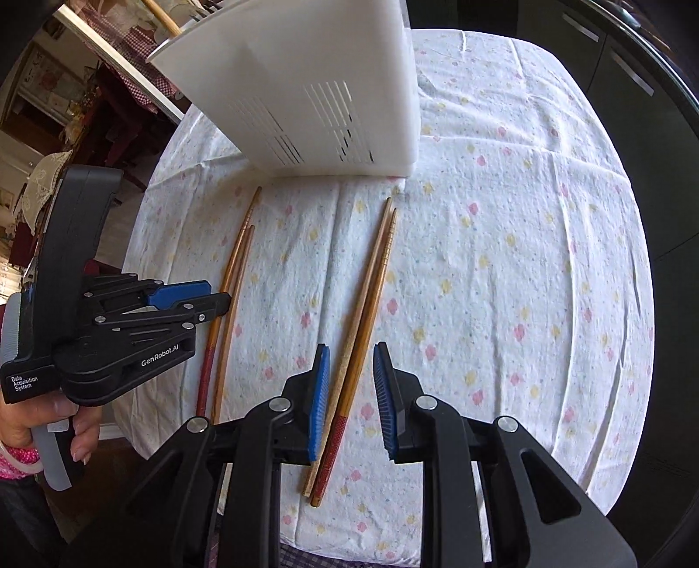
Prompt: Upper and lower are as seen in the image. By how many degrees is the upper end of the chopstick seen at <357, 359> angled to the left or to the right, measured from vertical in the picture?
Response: right by 16°

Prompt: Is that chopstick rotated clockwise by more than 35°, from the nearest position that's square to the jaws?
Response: no

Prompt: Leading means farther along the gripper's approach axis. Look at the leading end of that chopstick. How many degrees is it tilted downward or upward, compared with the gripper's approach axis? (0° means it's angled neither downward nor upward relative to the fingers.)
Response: up by 65°

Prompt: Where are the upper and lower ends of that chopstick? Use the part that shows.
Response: <396, 208> and <313, 506>

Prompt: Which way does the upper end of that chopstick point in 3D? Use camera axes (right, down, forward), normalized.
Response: (0.26, -0.95, 0.19)

